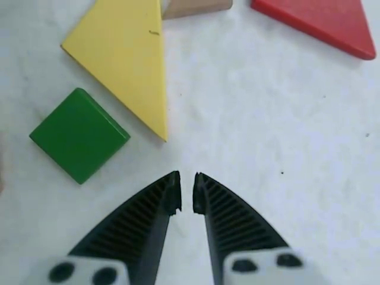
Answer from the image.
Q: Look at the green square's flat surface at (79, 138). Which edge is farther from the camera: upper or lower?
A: lower
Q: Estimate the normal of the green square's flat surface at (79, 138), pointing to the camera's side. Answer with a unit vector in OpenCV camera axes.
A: (0.00, 0.18, -0.98)
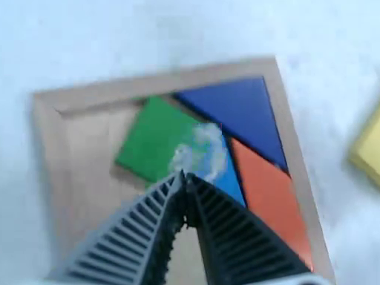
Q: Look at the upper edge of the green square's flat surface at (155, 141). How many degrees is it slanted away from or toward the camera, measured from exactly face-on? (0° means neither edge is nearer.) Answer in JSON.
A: {"direction": "away", "degrees": 2}
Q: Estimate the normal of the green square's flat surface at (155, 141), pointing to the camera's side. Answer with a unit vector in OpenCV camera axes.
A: (0.14, -0.04, -0.99)
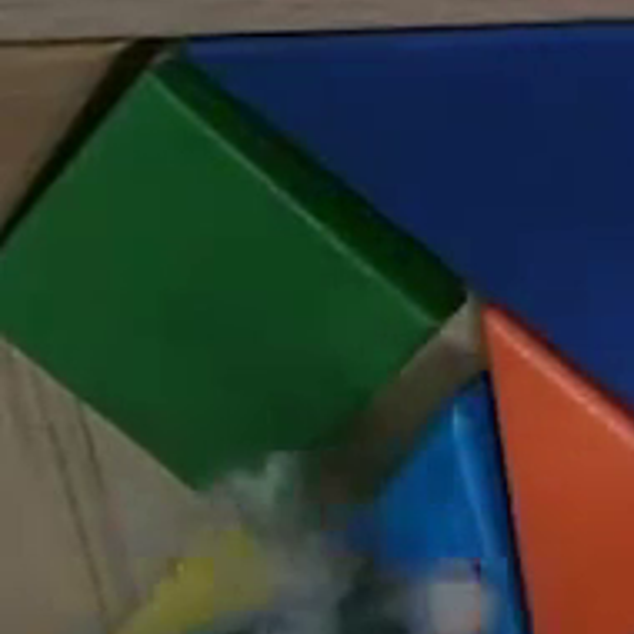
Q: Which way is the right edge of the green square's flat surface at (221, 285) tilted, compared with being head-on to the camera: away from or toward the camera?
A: toward
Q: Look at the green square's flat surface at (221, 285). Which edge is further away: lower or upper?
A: lower
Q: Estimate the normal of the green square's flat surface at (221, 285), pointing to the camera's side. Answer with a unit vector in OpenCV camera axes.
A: (-0.47, 0.46, -0.75)
